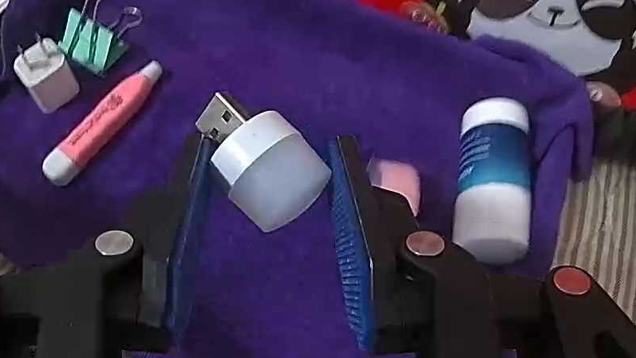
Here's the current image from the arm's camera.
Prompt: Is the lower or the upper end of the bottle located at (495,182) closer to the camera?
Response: Lower

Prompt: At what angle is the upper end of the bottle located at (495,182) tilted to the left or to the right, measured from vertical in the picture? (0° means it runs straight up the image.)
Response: 0 deg

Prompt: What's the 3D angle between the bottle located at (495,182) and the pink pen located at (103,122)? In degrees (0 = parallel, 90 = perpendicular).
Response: 20 deg

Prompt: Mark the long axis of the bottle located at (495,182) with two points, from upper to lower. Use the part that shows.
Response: (492,98) and (492,265)

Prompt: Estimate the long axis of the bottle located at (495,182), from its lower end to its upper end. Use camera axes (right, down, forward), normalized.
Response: [0.18, -0.88, 0.45]

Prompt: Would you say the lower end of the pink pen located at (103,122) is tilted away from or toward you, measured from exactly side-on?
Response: Toward

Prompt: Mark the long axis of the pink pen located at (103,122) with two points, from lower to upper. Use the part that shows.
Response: (48,179) and (160,66)

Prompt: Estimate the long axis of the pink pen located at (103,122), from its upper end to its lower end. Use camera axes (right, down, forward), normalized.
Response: [-0.51, 0.76, -0.41]

